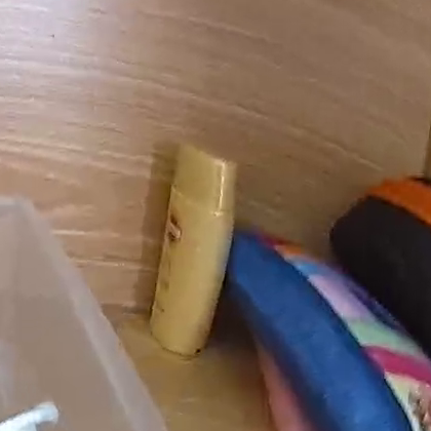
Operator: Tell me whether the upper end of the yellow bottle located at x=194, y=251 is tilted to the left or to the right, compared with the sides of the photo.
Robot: right
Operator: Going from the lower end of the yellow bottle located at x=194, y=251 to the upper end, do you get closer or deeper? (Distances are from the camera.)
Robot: closer
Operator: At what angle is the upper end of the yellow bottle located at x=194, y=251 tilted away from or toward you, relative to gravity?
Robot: 0°
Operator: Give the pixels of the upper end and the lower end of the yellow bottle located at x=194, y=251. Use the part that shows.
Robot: x=208, y=150 and x=173, y=353
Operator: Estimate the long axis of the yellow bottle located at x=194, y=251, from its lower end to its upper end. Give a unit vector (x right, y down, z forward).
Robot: [0.23, -0.96, -0.18]
